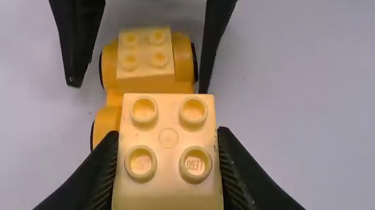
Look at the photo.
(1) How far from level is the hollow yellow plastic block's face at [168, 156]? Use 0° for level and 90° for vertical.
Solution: 7°.
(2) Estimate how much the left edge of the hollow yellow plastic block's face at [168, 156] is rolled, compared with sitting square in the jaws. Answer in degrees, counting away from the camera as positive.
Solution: 1
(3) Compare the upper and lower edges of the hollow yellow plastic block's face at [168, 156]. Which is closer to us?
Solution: Lower.
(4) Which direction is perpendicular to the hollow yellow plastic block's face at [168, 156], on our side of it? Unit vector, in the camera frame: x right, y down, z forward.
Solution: x=0.04, y=-0.37, z=-0.93
